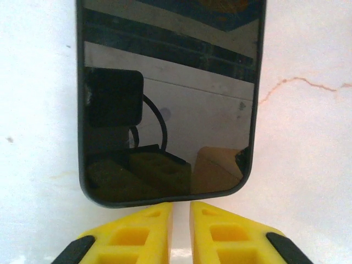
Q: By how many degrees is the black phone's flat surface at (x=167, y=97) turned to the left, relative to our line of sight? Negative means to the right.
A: -18
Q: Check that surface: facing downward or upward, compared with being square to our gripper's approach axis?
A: Upward
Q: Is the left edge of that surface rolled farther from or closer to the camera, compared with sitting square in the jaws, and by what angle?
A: 21 degrees closer to the camera
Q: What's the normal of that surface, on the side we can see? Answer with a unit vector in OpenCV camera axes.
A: x=0.35, y=0.12, z=-0.93
